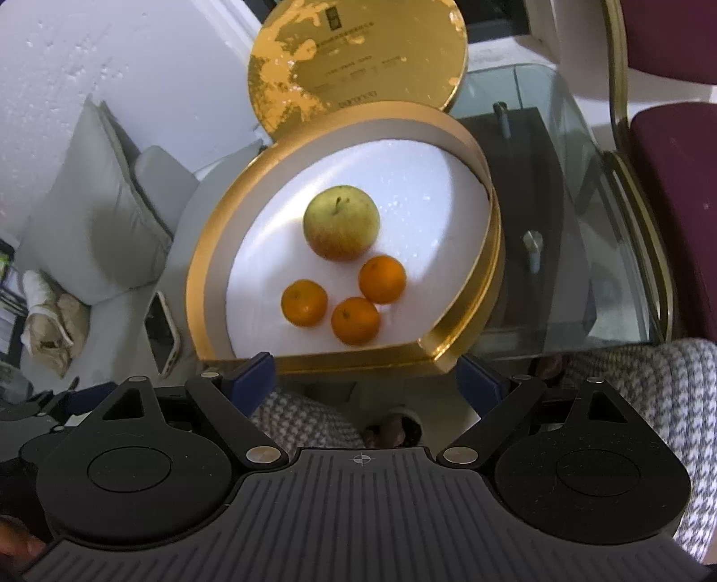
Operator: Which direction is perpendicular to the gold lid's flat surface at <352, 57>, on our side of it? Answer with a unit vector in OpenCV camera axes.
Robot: [-0.39, 0.26, -0.88]
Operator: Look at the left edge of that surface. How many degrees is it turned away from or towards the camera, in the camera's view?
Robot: 26° away from the camera.
